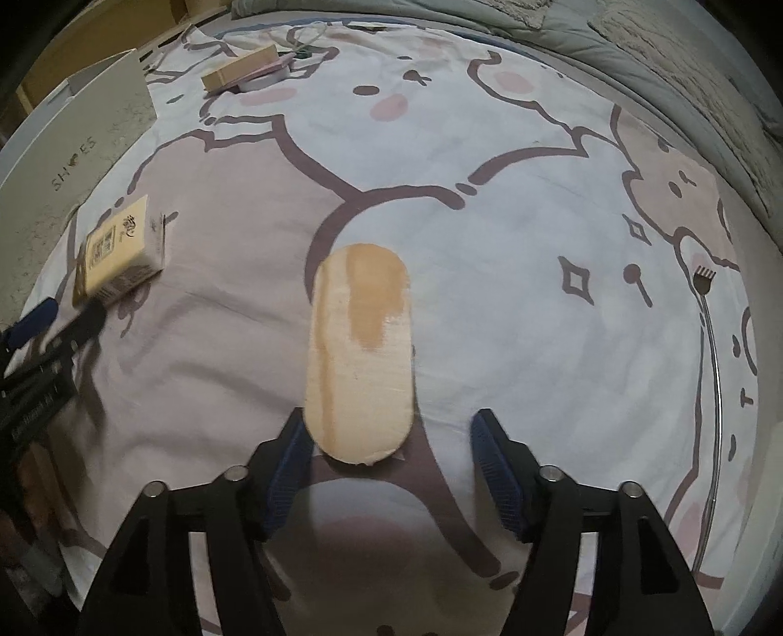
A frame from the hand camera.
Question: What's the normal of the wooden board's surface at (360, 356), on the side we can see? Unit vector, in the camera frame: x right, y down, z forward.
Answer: (0.07, -0.38, -0.92)

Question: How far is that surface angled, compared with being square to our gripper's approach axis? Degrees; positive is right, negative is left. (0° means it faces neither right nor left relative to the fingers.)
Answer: 5

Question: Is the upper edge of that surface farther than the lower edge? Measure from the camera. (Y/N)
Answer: Y

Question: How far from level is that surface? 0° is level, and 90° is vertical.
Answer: 1°

